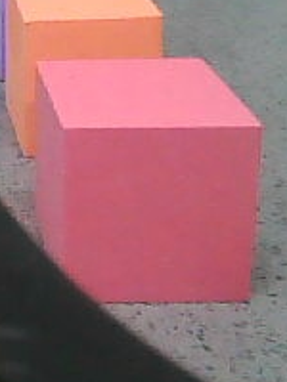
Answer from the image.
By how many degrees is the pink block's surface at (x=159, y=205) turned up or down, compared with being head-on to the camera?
30° down
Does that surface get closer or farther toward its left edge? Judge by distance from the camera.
Closer
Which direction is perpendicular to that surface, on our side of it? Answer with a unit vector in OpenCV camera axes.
(0.19, 0.47, -0.86)
